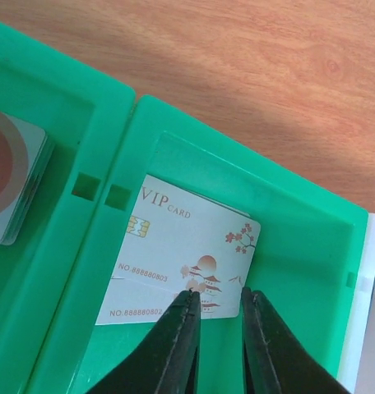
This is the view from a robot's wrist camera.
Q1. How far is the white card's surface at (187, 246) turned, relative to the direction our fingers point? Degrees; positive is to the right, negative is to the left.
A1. 33

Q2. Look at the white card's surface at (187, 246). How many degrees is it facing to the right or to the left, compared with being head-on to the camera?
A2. 23 deg right

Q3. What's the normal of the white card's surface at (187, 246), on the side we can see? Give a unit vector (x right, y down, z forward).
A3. x=0.39, y=-0.04, z=-0.92

